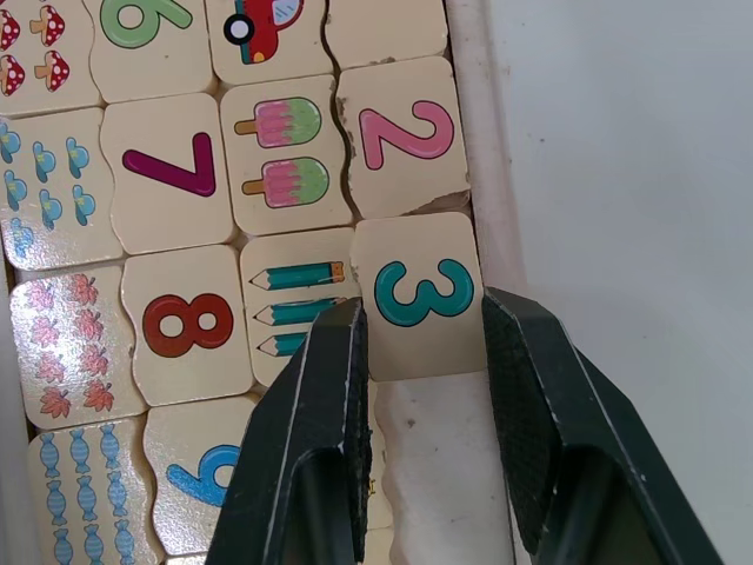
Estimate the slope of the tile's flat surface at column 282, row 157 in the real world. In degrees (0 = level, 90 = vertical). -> 1°
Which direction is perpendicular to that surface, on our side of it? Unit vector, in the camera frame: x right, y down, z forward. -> x=0.01, y=0.02, z=-1.00
